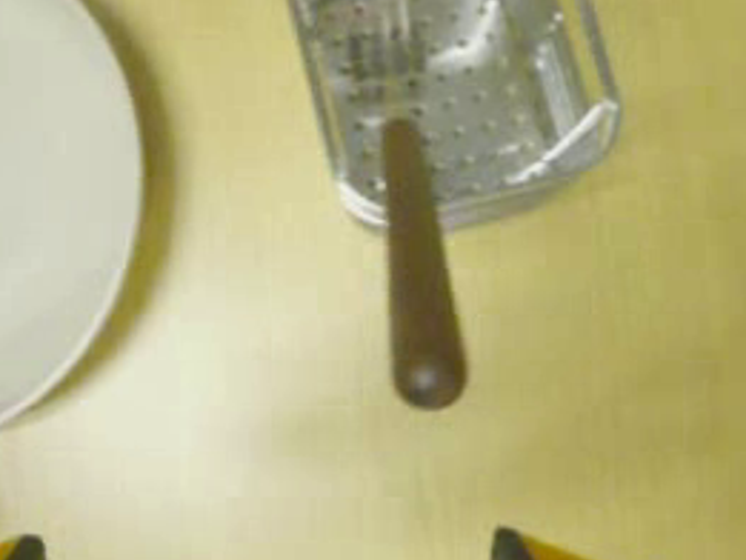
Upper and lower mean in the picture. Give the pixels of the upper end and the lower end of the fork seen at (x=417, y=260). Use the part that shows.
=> (x=398, y=110) and (x=433, y=410)
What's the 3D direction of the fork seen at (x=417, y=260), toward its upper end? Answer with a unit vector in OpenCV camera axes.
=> [-0.02, -0.62, 0.79]
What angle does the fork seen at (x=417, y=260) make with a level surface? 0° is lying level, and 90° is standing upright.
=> 47 degrees
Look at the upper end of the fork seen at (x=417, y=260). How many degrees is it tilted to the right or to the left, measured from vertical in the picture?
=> 7 degrees left
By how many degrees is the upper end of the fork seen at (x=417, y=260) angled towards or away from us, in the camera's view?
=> 56 degrees away
